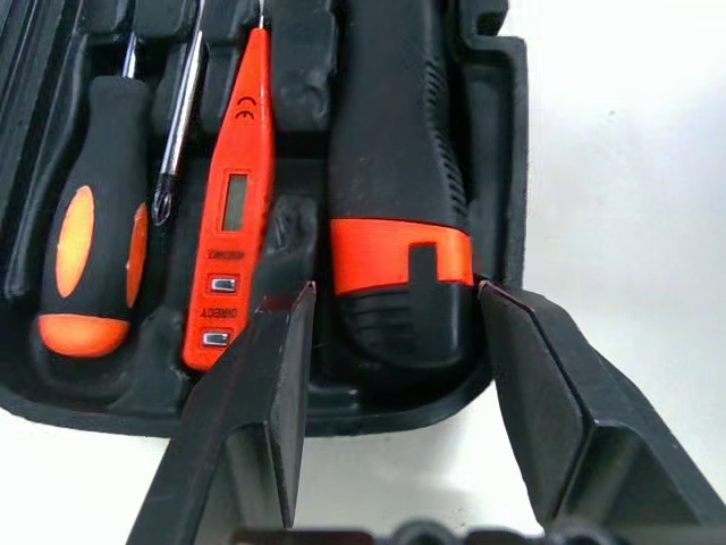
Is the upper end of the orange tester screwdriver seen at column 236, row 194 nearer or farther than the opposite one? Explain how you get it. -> Ends: upper column 268, row 2; lower column 208, row 370
Axis, lower to upper (right, down, forward): (0.07, -0.96, 0.26)
Result: farther
